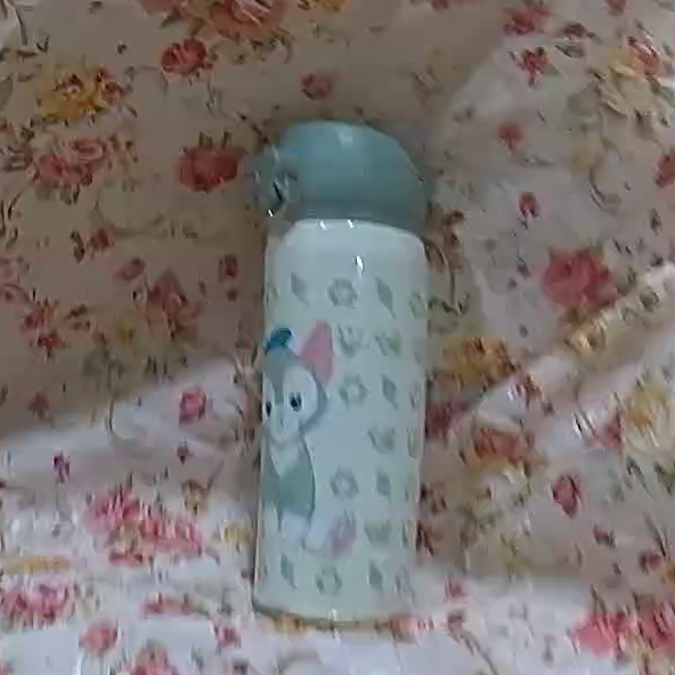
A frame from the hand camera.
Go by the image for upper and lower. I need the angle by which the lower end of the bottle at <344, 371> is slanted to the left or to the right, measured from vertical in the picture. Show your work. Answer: Ends: lower <328, 626>; upper <343, 120>
Result: left by 2 deg
